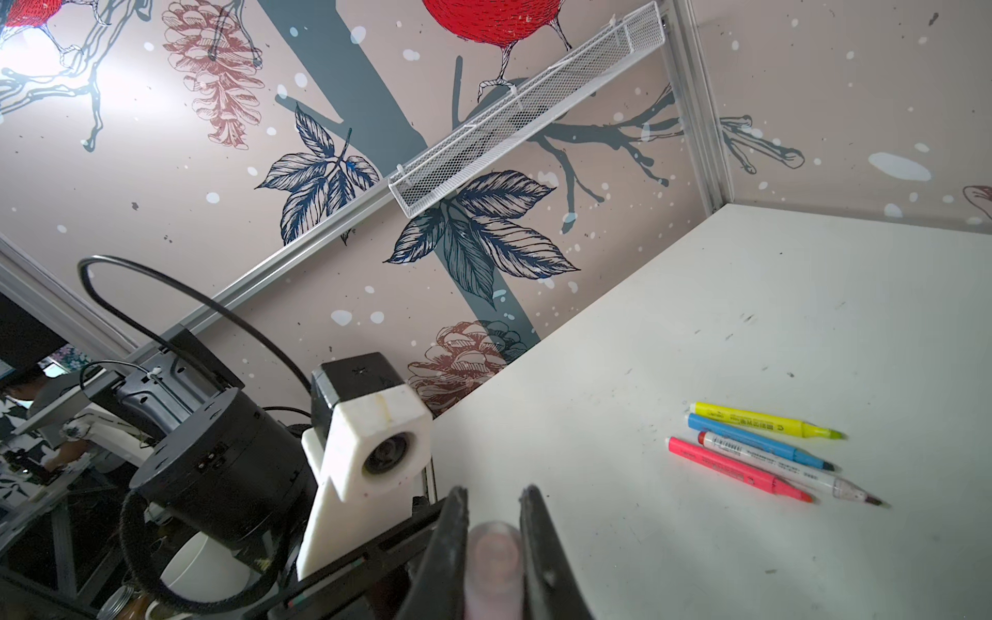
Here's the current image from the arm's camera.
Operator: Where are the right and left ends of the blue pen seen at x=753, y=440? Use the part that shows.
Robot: x=835, y=468 and x=687, y=417
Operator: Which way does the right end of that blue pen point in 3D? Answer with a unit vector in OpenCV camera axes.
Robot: (0.59, 0.11, -0.80)
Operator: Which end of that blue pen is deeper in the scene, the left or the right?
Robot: Left
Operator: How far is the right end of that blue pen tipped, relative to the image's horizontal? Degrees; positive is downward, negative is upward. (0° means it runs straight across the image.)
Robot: 19
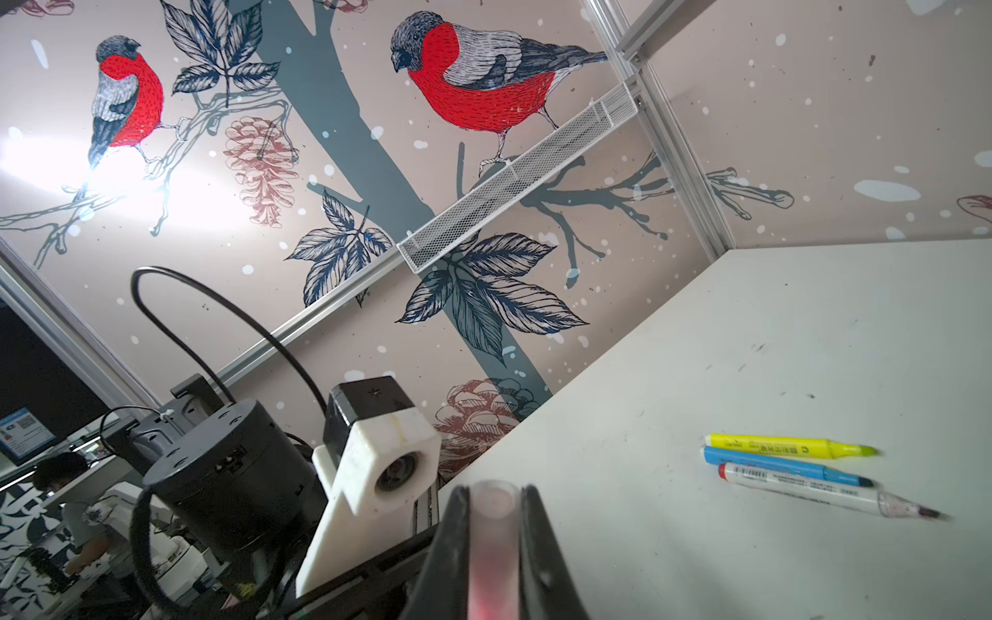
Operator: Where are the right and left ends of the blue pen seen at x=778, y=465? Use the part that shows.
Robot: x=873, y=482 and x=702, y=451
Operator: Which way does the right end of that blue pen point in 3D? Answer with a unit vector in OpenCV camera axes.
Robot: (0.54, -0.14, -0.83)
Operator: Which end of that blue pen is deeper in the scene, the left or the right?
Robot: Left
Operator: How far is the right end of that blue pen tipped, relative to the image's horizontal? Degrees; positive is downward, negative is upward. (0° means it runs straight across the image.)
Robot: 10
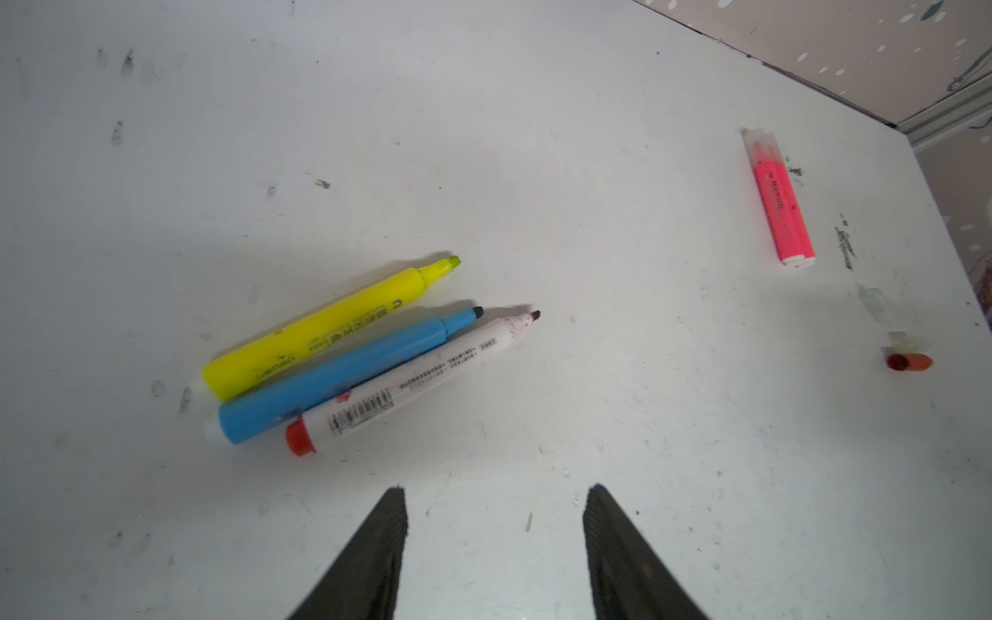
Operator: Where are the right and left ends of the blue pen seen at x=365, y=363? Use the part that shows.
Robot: x=483, y=310 and x=206, y=433
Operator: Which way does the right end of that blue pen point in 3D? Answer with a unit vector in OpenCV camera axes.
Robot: (0.82, -0.35, 0.45)
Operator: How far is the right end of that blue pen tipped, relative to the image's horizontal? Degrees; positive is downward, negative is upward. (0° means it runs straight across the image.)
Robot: -24
